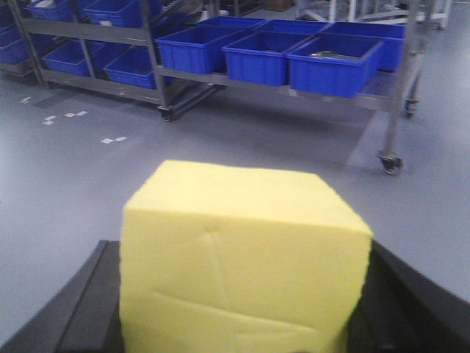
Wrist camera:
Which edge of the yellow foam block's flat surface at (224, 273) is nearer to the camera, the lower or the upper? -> upper
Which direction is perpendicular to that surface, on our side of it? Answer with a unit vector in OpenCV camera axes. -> x=-0.04, y=0.31, z=-0.95
